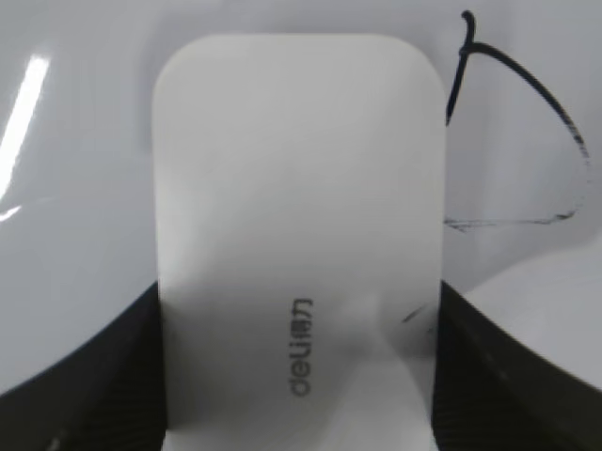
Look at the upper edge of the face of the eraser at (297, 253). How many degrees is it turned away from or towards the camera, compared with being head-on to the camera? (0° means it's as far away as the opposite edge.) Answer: Towards the camera by 13°
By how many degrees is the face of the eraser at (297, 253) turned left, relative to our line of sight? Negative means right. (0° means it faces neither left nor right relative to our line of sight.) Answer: 0
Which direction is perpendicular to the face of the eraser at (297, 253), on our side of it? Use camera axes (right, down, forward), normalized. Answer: [0.01, 0.16, -0.99]
